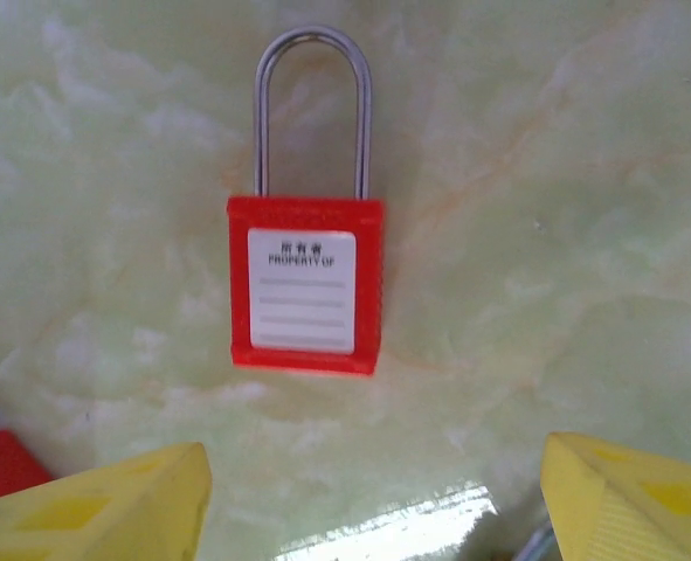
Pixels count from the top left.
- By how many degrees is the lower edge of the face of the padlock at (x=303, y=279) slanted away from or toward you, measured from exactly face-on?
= 12 deg away
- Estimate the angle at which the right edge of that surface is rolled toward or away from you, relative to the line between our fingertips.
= 5 deg toward
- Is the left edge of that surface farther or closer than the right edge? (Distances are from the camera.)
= farther
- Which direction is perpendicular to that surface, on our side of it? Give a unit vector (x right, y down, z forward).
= [-0.13, 0.20, -0.97]
